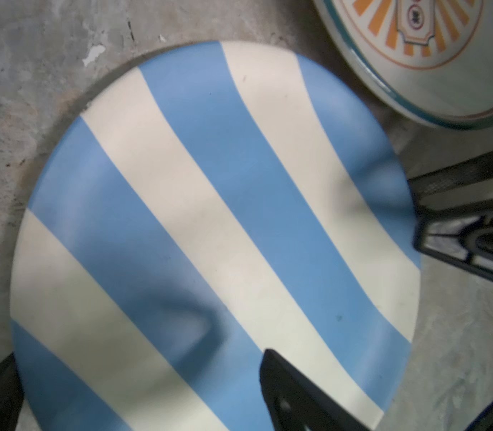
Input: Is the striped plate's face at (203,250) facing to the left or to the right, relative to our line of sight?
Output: To the right
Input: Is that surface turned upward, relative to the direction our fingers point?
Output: Yes
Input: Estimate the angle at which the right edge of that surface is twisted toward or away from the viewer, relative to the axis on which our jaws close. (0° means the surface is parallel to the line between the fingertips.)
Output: 12 degrees away from the viewer
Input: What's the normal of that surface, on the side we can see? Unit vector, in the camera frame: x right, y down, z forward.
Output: x=0.59, y=0.02, z=-0.81
